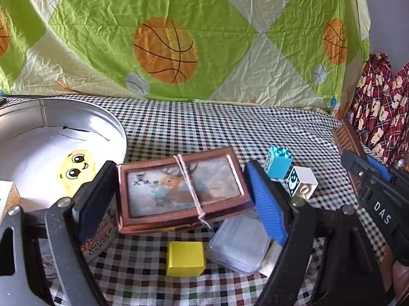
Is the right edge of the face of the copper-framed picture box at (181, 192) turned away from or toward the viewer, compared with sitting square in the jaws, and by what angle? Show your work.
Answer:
Normal (right, down, forward): (0.12, -0.53, -0.84)
Line between the fingertips: (0.99, -0.01, 0.14)
Result: 1 deg away from the viewer
